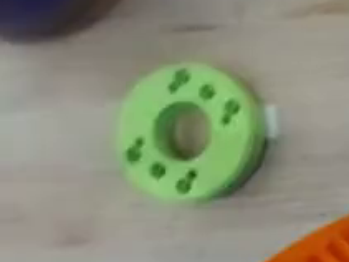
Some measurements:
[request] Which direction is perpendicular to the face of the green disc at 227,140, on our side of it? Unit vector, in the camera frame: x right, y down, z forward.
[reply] x=-0.51, y=-0.13, z=-0.85
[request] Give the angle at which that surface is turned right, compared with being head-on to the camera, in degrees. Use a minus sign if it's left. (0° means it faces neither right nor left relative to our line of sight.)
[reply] -27
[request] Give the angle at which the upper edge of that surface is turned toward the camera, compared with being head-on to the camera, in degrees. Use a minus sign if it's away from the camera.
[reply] -8
